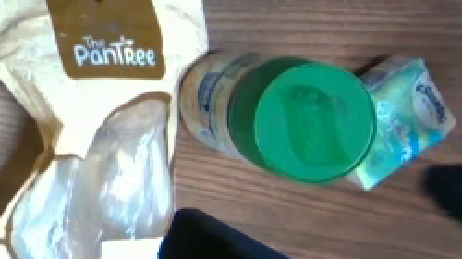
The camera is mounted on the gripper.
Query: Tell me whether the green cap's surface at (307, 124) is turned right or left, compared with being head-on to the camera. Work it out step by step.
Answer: Normal (right, down, forward): x=0.49, y=0.18, z=-0.85
Result: Right
